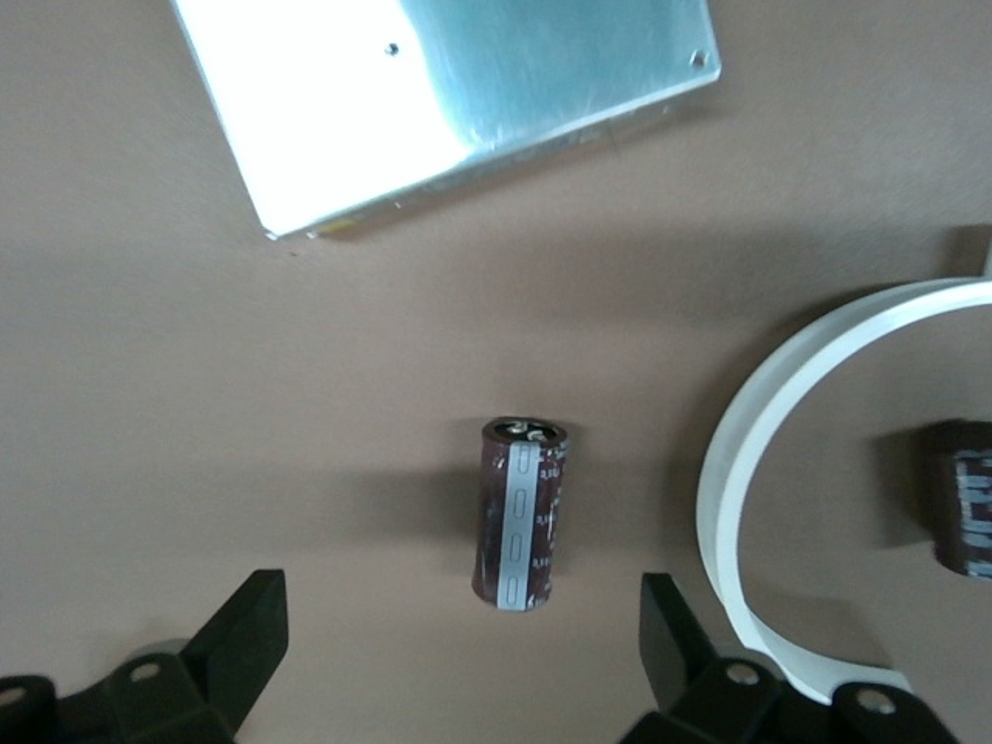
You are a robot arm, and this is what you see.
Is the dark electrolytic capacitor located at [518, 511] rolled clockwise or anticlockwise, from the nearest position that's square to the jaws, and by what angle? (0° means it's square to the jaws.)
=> Clockwise by 4°
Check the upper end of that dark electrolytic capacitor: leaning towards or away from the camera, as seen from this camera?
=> Towards the camera
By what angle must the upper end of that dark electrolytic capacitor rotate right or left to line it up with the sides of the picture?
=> Turn it left by 4°
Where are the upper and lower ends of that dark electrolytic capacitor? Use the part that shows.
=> [524, 418] and [512, 609]
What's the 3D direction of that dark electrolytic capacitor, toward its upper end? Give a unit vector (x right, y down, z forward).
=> x=0.05, y=-0.98, z=-0.21
